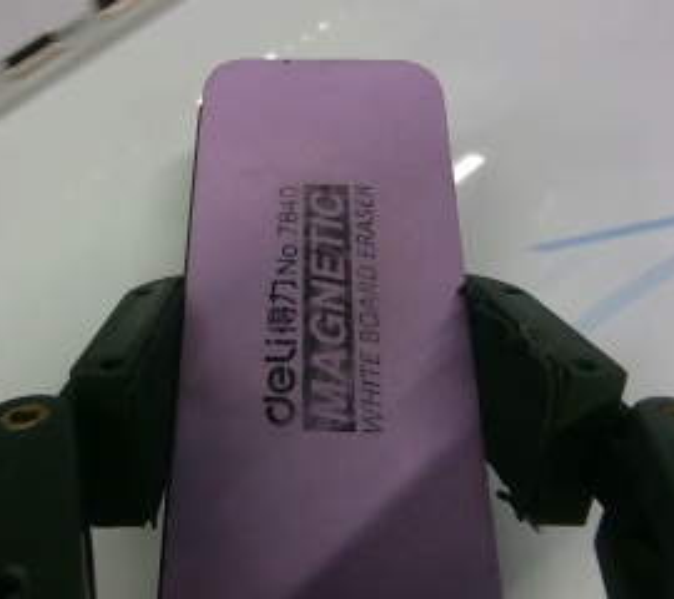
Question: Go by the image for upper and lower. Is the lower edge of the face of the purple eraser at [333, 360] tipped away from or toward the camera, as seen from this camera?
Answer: toward

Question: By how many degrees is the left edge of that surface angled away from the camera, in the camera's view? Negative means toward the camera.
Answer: -7

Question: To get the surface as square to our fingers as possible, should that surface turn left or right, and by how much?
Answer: 0°

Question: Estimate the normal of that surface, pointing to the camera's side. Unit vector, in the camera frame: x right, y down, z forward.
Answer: (0.12, -0.33, -0.94)

